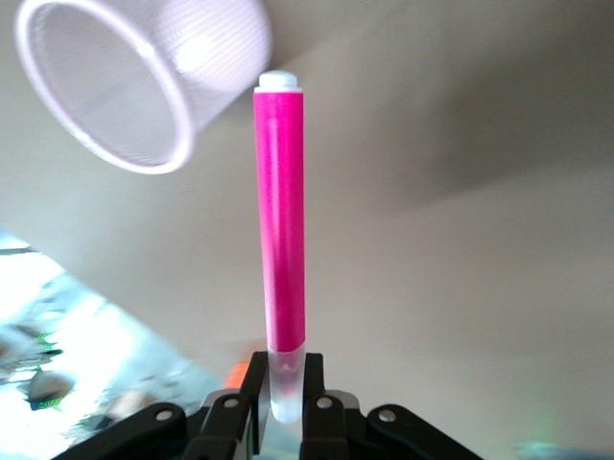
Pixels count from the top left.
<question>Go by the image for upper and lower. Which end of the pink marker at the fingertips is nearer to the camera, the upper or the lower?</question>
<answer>the upper end</answer>
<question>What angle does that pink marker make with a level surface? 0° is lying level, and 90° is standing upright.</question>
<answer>24 deg</answer>
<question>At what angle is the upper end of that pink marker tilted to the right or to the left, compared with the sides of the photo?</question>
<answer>2 deg to the left</answer>
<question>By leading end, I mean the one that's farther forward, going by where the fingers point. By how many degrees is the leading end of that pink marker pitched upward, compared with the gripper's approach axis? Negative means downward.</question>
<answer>-73</answer>
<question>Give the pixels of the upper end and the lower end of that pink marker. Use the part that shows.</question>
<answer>(278, 71) and (288, 423)</answer>
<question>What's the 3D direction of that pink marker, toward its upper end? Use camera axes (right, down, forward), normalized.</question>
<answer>(0.00, -0.93, -0.36)</answer>
